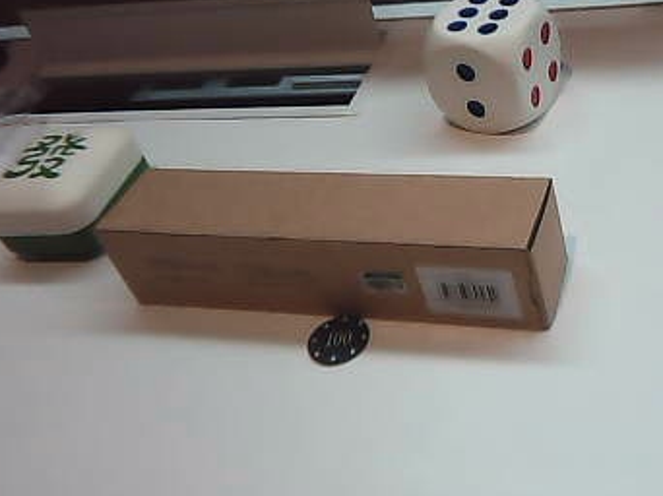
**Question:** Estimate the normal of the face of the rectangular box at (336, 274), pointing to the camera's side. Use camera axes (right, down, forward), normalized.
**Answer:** x=-0.40, y=0.65, z=-0.65

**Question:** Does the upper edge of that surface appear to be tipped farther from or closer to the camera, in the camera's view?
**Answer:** closer

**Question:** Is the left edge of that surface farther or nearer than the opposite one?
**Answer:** farther

